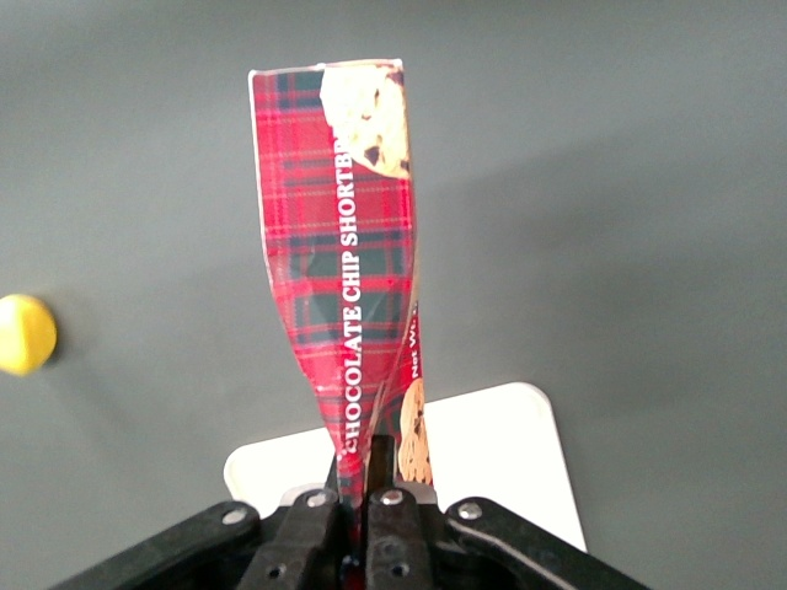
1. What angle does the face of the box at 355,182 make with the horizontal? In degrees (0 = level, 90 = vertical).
12 degrees
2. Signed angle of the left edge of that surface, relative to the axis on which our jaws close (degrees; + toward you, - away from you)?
5
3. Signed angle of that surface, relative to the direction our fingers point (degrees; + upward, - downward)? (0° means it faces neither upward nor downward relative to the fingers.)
0
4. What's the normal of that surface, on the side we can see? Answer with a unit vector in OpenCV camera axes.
(0.08, 0.15, -0.99)
